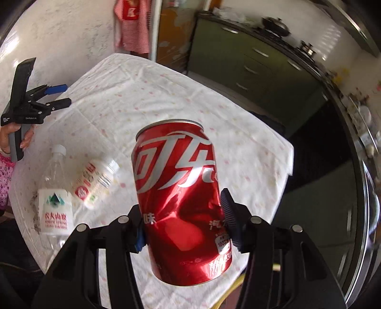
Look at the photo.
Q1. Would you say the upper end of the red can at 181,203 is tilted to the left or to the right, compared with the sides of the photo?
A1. to the left

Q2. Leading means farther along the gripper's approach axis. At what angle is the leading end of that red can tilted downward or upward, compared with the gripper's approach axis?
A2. 61° upward

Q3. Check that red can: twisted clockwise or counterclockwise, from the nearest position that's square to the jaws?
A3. counterclockwise

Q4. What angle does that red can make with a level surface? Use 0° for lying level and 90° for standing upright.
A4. 10°

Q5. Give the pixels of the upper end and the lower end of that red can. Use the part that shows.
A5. 168,120 and 196,284

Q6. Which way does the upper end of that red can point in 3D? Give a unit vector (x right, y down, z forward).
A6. (-0.17, -0.95, 0.25)

